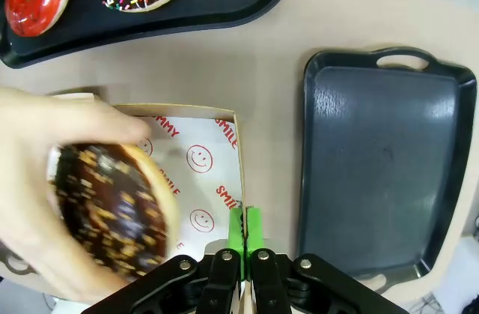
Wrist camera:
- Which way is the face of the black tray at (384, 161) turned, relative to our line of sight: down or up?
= down
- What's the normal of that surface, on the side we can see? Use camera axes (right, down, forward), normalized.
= x=-0.03, y=0.33, z=-0.94
